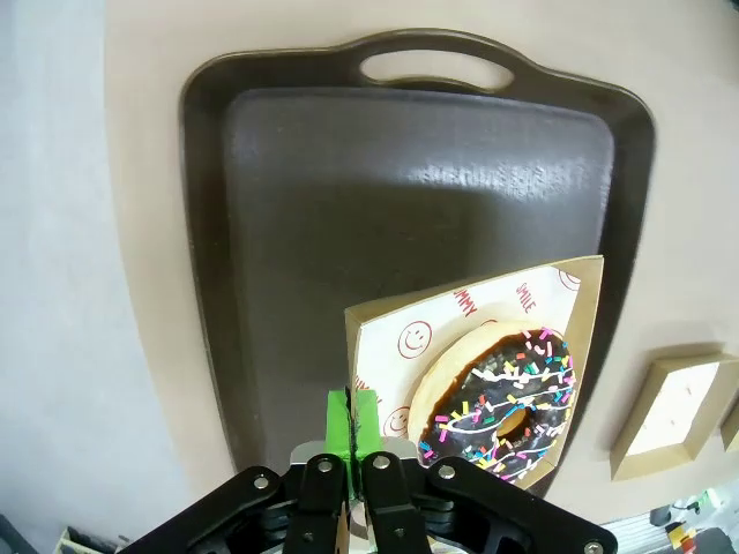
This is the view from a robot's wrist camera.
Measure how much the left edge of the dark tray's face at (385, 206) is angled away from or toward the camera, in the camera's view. 5 degrees toward
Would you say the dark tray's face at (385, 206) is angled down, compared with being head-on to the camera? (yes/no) yes
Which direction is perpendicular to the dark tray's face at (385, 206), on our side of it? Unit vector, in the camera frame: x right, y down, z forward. (0.04, 0.41, -0.91)
